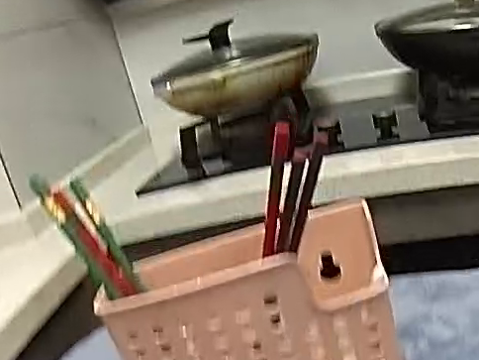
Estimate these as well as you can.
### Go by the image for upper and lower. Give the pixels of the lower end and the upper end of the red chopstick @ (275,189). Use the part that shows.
(268,257) and (282,121)

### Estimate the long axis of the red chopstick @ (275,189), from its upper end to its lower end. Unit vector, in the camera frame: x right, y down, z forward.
[-0.06, 0.91, 0.41]

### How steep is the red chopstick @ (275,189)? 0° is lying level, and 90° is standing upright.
68 degrees

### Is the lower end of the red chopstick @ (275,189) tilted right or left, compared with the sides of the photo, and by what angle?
6 degrees left

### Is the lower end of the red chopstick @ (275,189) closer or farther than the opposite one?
farther

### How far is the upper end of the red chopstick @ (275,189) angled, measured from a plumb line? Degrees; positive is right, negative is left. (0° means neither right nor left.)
20

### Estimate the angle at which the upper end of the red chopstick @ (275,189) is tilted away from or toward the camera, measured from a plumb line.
11 degrees toward

